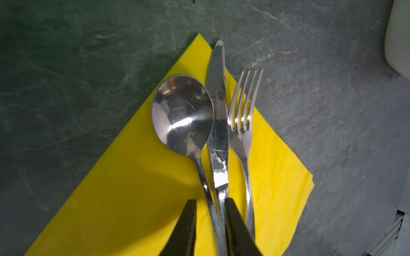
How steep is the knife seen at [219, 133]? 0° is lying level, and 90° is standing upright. 1 deg
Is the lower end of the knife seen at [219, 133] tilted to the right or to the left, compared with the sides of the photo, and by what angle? right by 2 deg
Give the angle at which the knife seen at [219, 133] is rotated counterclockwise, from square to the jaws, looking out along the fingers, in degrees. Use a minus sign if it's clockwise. 4
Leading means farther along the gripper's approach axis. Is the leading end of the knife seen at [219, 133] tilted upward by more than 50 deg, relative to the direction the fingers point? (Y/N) Y
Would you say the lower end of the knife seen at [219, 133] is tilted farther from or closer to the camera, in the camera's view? farther
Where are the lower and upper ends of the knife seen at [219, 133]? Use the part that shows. [223, 232] and [215, 40]
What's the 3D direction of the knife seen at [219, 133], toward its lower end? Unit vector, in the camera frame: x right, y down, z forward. (0.06, 0.98, 0.21)
